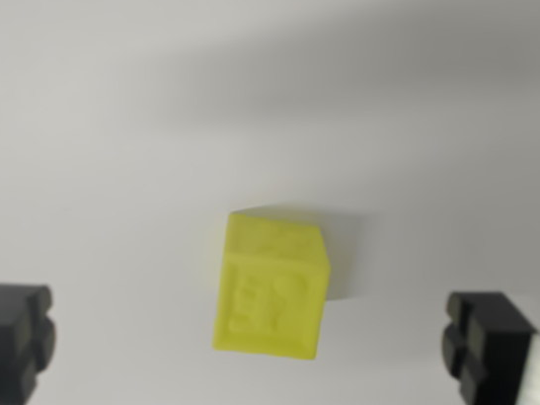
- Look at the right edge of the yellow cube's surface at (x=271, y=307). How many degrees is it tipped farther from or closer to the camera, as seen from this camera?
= farther by 7°
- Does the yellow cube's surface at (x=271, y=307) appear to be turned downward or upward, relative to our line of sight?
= down
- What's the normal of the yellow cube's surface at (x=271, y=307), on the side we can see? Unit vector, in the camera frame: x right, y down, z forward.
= (0.11, 0.31, -0.94)
